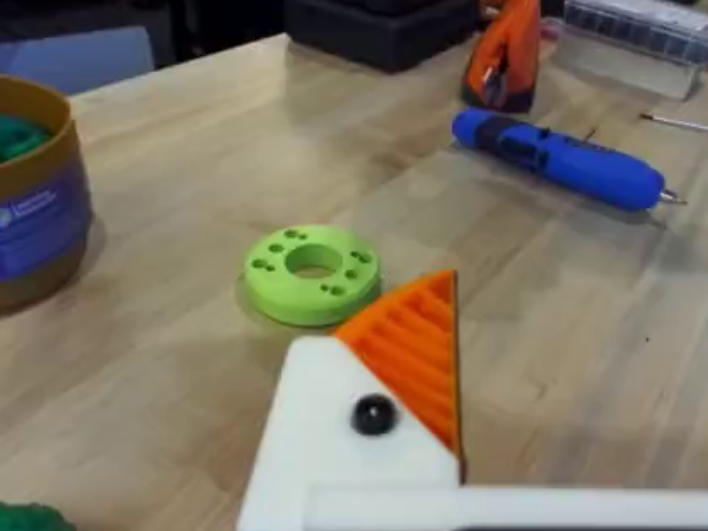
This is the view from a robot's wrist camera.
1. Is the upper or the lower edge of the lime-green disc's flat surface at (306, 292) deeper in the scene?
upper
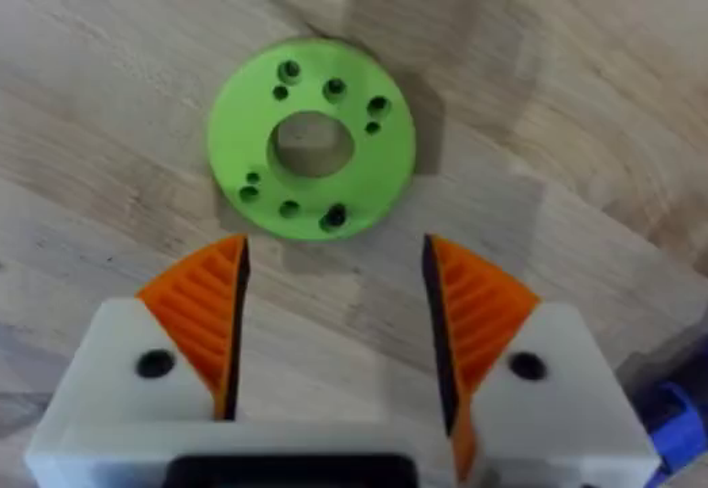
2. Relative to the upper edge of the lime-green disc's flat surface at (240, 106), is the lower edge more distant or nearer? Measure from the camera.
more distant
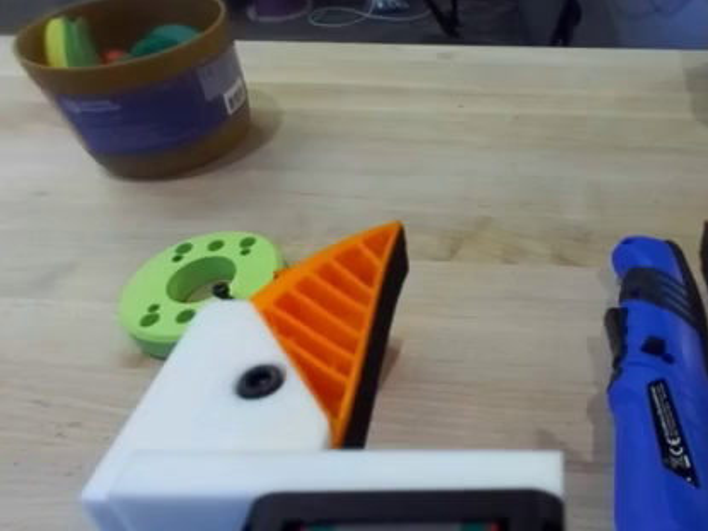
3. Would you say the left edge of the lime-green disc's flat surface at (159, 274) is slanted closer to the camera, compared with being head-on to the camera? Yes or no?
no
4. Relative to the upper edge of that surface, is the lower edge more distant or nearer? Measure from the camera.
nearer
